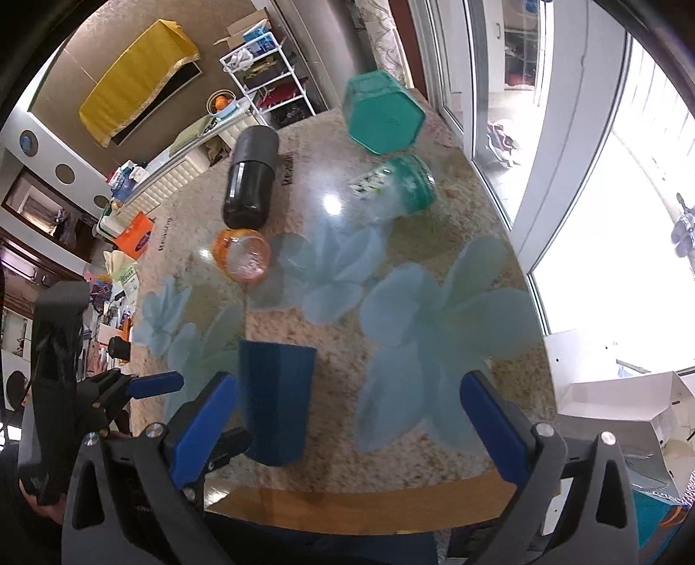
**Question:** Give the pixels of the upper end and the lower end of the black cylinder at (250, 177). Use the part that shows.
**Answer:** (262, 125) and (241, 229)

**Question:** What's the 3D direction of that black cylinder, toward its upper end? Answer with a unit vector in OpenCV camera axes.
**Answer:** (-0.03, -0.96, 0.28)

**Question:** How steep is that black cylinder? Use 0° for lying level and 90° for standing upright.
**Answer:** 7 degrees

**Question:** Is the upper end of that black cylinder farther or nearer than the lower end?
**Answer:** farther

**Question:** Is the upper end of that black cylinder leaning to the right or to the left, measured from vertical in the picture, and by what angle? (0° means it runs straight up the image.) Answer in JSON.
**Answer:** {"direction": "right", "degrees": 12}

